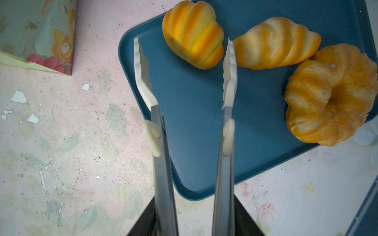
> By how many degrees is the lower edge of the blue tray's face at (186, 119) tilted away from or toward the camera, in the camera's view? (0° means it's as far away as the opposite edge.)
5 degrees away
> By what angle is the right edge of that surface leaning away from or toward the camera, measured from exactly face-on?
0 degrees
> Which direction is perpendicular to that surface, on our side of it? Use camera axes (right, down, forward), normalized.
x=0.01, y=0.08, z=-1.00
